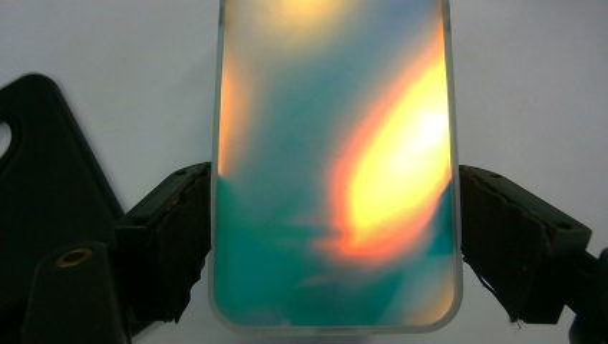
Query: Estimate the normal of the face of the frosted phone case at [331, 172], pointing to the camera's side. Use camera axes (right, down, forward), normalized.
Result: x=0.00, y=-0.11, z=-0.99
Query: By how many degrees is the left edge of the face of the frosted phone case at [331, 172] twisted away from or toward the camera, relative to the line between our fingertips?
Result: 0 degrees
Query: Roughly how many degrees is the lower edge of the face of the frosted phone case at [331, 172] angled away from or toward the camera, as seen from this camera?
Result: toward the camera by 6 degrees
